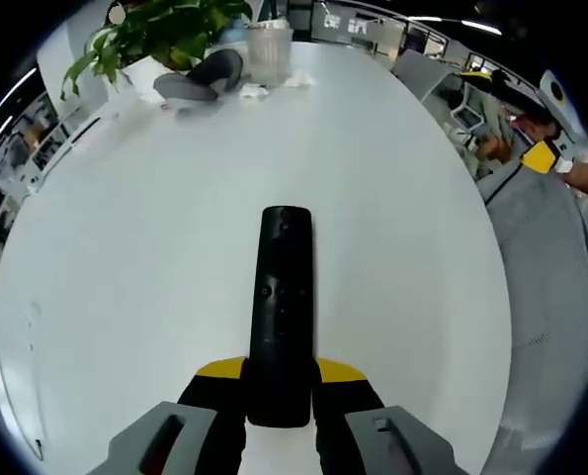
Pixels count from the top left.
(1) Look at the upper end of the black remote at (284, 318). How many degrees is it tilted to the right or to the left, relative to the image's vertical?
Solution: 2 degrees right
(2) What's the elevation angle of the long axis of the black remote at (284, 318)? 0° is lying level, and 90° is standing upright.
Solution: 1 degree
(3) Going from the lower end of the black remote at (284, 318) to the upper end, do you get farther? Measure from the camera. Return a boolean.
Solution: true
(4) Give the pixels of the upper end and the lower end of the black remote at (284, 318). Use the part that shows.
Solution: (288, 207) and (279, 427)
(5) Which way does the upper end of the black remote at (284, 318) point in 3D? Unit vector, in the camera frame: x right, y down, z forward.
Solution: x=0.02, y=-0.87, z=0.50
